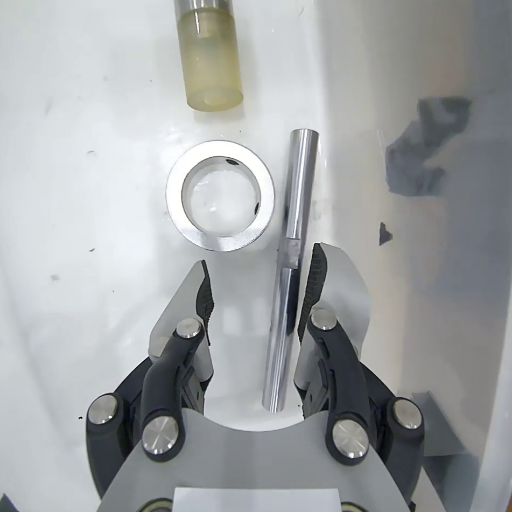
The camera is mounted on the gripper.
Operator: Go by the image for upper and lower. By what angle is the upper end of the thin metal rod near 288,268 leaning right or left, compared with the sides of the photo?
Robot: right by 7 degrees
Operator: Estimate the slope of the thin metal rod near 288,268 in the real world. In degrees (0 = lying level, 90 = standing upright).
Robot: 0 degrees
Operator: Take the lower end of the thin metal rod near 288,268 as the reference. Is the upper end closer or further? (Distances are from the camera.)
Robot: closer
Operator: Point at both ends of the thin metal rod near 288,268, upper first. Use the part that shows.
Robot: 304,129 and 270,411
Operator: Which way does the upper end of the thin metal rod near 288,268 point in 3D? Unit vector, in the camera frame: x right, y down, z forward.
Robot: [0.10, -0.98, -0.17]
